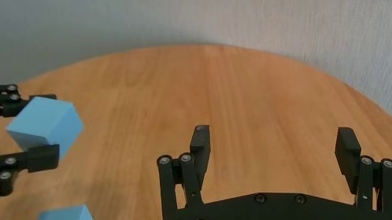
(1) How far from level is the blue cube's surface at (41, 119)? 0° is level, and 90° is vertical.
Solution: 12 degrees
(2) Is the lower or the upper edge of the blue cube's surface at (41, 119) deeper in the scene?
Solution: Upper
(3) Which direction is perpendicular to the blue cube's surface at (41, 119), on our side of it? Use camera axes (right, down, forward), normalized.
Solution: [-0.07, -0.61, -0.79]
